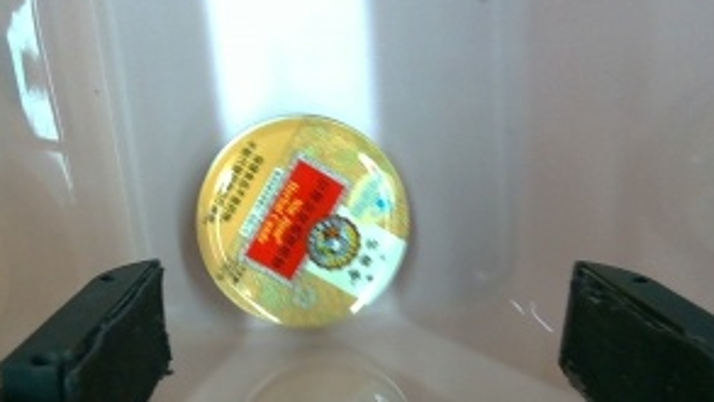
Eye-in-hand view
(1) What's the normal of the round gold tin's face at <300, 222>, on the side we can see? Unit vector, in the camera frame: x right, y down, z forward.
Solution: (0.15, 0.08, -0.99)
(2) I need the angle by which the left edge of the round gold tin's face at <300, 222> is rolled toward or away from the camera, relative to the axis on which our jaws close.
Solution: toward the camera by 4 deg
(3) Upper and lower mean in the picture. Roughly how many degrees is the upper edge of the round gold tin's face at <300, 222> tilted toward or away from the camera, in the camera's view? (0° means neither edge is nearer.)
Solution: toward the camera by 7 deg
